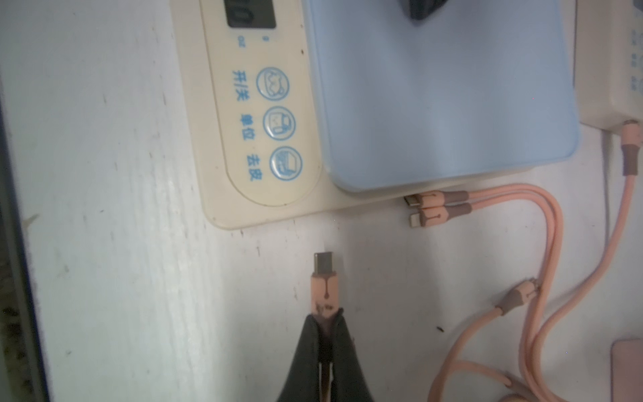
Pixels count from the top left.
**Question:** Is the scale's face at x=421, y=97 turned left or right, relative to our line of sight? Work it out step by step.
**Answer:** Normal (right, down, forward): x=0.24, y=0.01, z=-0.97
Result: right

